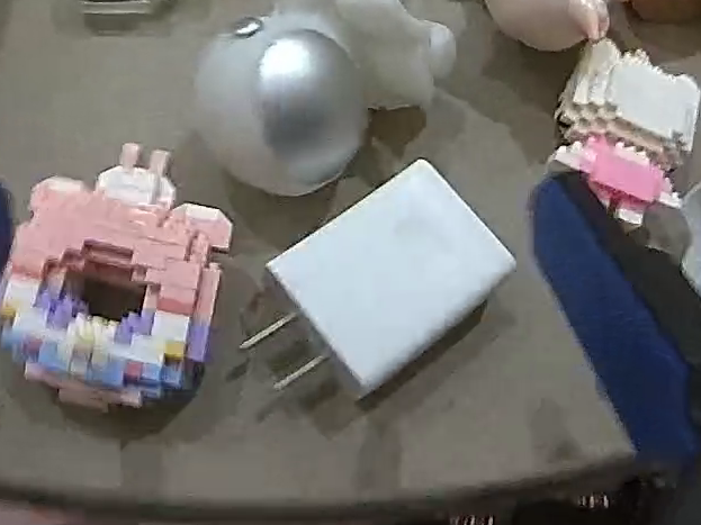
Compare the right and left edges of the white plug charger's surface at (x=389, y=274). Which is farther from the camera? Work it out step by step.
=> Normal (right, down, forward): x=0.16, y=-0.29, z=-0.94
Result: Right.
